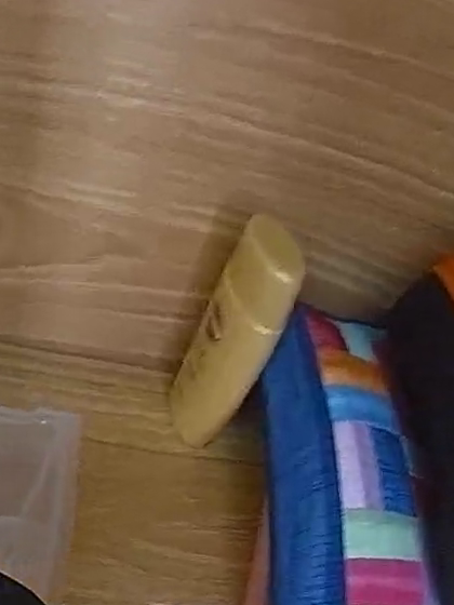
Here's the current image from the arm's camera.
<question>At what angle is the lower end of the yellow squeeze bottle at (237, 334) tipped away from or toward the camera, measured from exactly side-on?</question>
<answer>Away by 37 degrees</answer>
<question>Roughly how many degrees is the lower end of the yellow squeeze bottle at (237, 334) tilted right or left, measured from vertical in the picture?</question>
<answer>Left by 26 degrees</answer>
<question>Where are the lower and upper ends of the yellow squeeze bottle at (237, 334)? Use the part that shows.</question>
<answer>(180, 439) and (286, 225)</answer>
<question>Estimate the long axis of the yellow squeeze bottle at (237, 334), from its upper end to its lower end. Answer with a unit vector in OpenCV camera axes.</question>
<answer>x=-0.37, y=0.75, z=0.55</answer>
